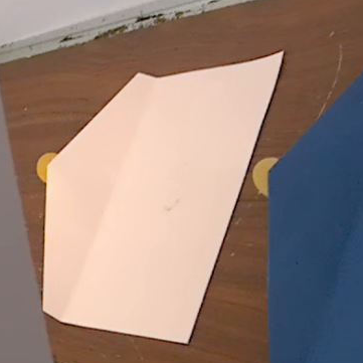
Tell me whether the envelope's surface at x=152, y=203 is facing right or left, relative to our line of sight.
Left.
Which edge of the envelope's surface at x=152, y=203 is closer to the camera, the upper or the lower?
The lower edge.
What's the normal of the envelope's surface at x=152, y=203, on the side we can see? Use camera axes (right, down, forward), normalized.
(-0.44, -0.56, -0.70)
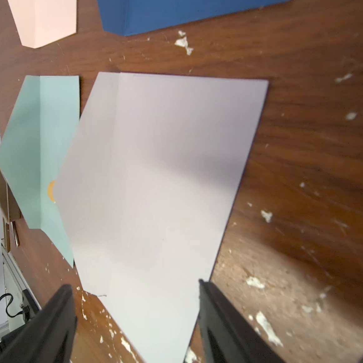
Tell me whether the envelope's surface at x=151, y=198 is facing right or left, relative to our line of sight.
Left.
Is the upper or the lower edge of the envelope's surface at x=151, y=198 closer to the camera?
The upper edge.
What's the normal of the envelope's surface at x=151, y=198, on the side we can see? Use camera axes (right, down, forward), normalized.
(-0.52, 0.09, -0.85)
